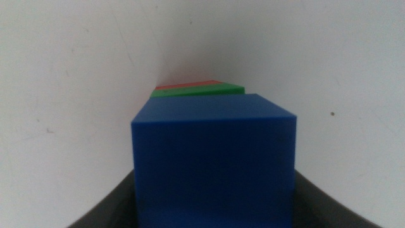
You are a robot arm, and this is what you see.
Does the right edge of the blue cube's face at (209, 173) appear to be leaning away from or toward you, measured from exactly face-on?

Away from me

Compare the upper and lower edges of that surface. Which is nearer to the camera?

The upper edge

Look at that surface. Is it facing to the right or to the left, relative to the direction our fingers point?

To the right

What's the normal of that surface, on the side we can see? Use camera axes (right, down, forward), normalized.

x=0.14, y=0.18, z=-0.97

